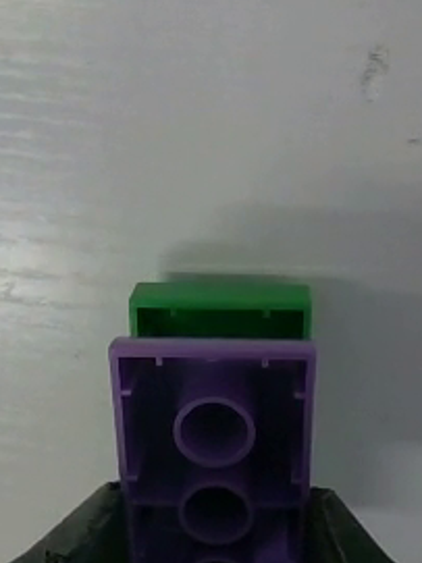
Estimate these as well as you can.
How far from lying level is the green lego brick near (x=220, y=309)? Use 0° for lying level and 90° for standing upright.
3 degrees.
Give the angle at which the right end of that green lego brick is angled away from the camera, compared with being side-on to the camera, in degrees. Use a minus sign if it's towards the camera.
-2
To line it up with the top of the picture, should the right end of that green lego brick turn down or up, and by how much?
0 degrees.
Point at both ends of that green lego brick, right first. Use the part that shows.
(x=311, y=310) and (x=129, y=309)
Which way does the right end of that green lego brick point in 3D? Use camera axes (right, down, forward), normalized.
x=1.00, y=0.00, z=-0.05
